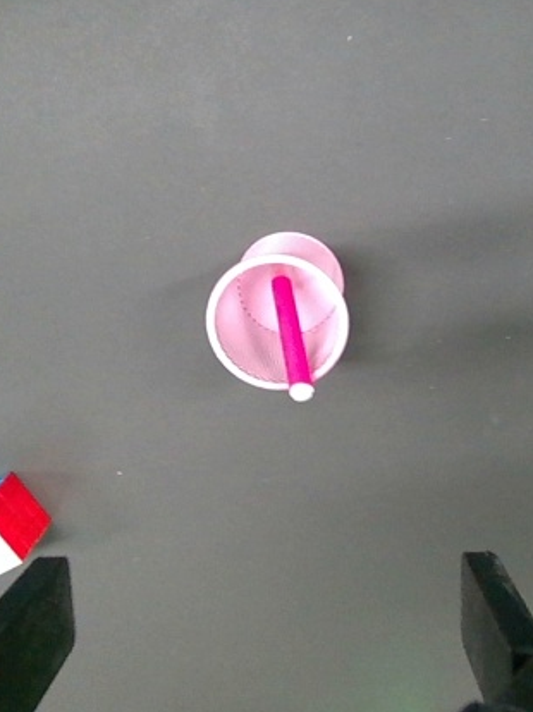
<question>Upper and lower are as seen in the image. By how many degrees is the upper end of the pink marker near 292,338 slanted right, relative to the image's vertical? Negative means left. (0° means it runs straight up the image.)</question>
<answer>-11</answer>
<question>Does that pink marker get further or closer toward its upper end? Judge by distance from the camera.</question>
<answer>further</answer>
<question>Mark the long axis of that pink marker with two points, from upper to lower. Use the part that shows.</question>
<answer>279,275 and 304,401</answer>
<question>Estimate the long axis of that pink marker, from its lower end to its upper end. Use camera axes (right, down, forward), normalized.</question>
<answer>x=-0.14, y=-0.81, z=0.57</answer>
